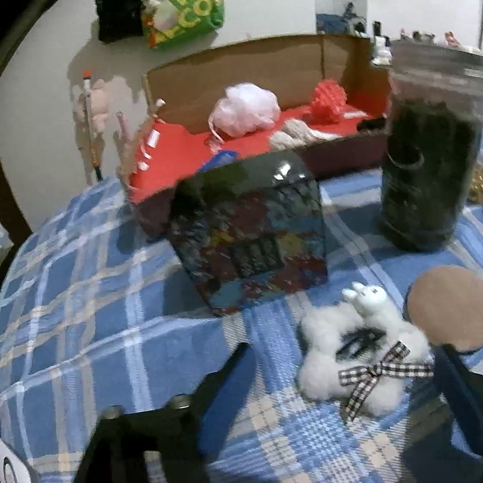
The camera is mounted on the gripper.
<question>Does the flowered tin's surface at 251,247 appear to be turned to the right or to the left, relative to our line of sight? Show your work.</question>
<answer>Normal (right, down, forward): (0.13, 0.59, -0.80)
Result: Right</answer>
